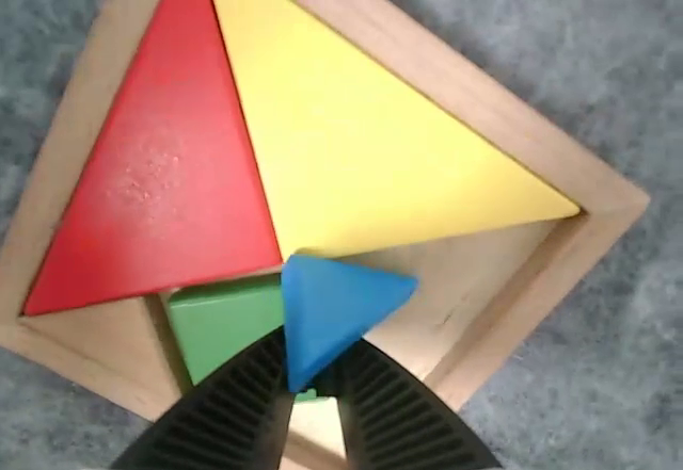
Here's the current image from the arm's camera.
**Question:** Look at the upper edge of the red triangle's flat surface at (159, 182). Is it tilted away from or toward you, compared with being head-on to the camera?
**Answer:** Toward

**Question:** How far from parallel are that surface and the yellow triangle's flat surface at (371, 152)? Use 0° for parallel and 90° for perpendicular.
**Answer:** 4°

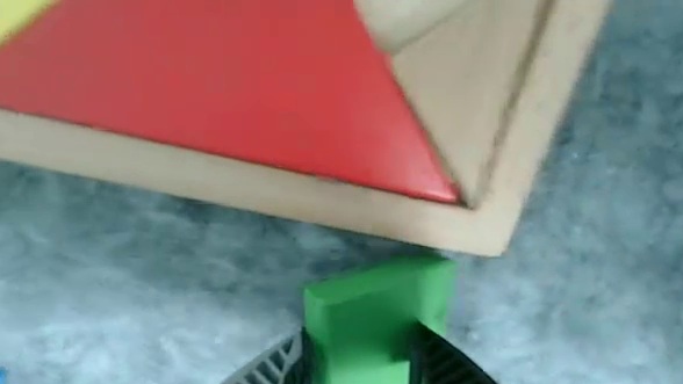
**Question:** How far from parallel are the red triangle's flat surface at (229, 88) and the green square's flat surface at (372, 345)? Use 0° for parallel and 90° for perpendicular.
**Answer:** 25°

